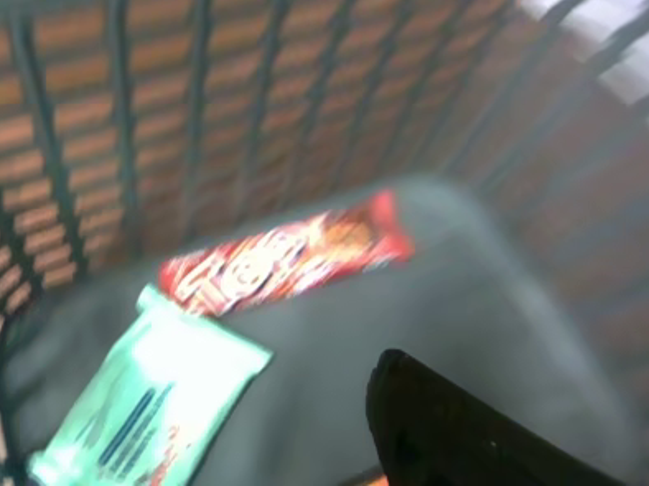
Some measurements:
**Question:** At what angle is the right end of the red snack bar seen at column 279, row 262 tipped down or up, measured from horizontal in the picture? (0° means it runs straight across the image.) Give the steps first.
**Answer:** Ends: right column 404, row 224; left column 163, row 298
Result: 17 deg up

